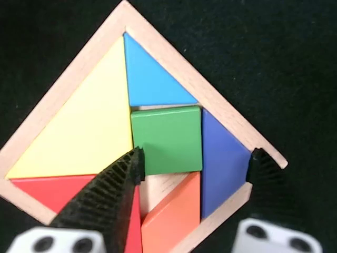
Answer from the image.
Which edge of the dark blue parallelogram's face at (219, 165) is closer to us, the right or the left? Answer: the left edge
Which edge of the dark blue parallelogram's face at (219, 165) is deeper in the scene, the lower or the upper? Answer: the lower edge
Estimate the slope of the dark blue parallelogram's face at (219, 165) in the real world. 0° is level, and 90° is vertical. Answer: 2 deg
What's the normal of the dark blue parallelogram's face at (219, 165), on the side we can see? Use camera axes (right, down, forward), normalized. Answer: (0.10, 0.28, -0.95)
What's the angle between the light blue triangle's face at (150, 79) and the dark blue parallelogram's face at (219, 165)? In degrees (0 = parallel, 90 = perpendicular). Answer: 0 deg
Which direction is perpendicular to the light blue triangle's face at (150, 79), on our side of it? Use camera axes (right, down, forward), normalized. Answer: (0.10, 0.29, -0.95)
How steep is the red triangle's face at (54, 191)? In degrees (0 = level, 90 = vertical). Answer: 3 deg
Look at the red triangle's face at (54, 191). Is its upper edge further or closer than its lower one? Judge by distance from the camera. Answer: closer
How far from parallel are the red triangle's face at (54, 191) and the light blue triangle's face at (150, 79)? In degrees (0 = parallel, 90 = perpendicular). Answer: 1 deg
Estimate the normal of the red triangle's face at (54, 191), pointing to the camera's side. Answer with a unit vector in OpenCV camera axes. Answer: (0.09, 0.30, -0.95)
